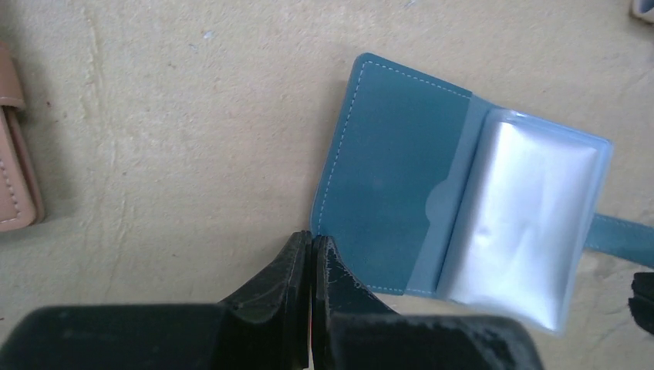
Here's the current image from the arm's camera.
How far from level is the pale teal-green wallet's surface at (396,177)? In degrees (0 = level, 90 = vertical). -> 4°
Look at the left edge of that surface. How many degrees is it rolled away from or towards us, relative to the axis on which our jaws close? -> Towards by 11°
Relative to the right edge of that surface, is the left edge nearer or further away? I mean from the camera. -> Nearer
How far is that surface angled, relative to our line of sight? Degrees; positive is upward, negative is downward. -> -11
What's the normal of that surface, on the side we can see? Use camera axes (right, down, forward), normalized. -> [0.18, 0.19, -0.96]
